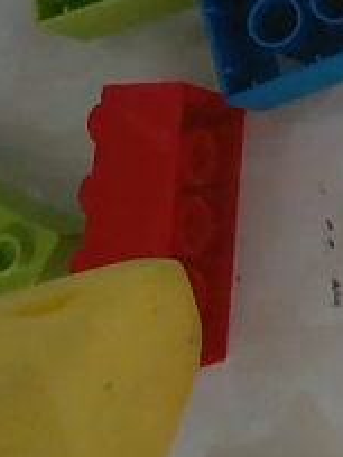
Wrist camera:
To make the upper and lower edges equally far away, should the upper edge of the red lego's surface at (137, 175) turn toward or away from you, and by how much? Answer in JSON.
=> {"turn": "toward", "degrees": 5}
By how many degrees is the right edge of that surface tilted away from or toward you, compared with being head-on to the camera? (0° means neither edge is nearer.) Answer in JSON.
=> {"direction": "toward", "degrees": 31}
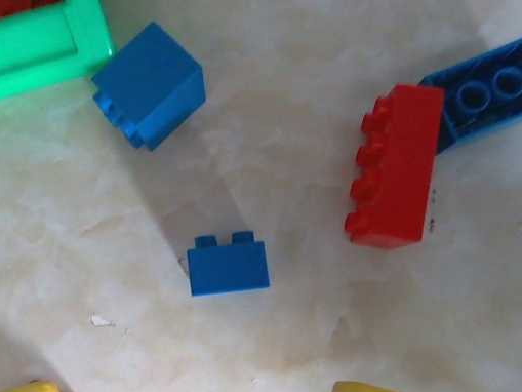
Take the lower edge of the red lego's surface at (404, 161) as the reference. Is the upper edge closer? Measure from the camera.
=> No.
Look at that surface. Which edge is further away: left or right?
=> Right.
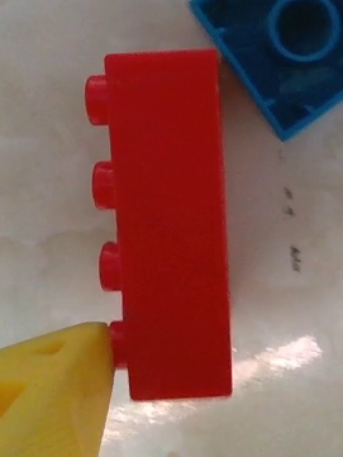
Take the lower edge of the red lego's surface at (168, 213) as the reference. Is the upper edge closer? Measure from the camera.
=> Yes.
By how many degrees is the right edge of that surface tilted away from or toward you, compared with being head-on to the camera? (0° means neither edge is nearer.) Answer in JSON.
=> {"direction": "toward", "degrees": 6}
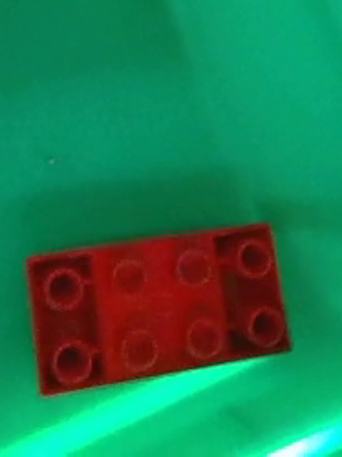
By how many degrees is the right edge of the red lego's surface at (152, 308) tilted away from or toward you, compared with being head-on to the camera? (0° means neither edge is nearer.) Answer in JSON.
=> {"direction": "away", "degrees": 14}
